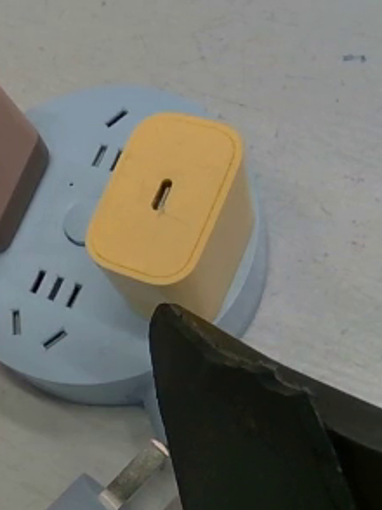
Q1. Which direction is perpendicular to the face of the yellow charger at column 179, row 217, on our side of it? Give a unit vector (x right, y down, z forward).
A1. [-0.15, -0.35, -0.92]

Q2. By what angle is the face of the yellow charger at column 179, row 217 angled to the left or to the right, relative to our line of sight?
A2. 10° left.

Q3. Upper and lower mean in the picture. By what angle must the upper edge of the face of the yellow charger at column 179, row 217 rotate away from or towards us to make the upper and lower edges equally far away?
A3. Turn it 24° towards us.

